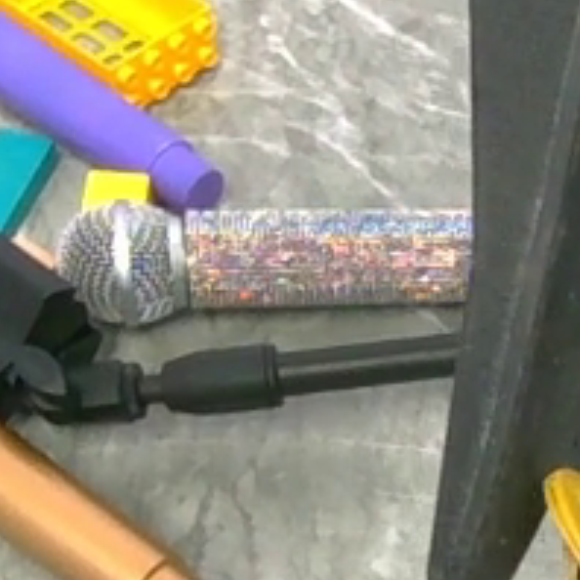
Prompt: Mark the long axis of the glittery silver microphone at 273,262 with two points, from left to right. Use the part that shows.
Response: 59,265 and 471,259

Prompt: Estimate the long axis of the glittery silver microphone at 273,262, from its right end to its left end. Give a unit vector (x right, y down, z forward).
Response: [-0.99, 0.04, -0.11]

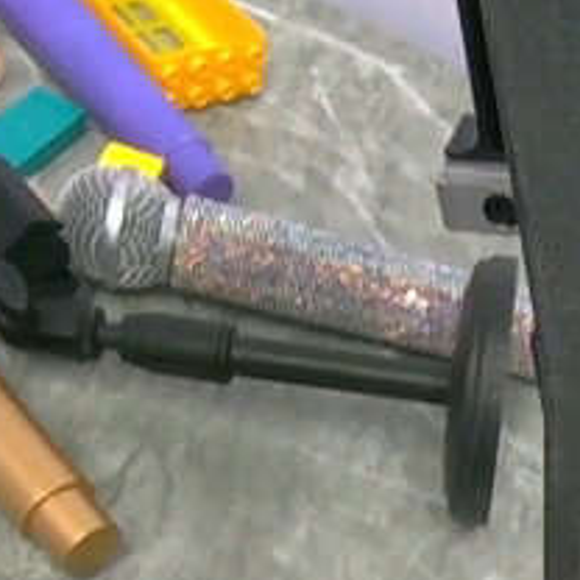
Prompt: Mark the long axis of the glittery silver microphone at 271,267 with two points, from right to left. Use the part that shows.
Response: 463,319 and 59,210

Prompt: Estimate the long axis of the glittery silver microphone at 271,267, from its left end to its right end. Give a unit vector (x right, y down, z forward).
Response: [0.97, 0.22, 0.07]

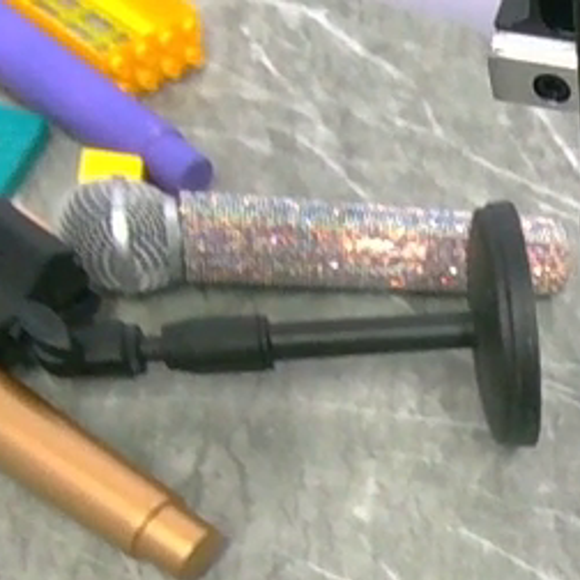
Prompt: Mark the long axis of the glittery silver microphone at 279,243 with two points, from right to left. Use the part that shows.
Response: 470,251 and 61,235

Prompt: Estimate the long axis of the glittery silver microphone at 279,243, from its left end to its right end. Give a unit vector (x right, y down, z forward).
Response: [0.99, -0.03, 0.13]

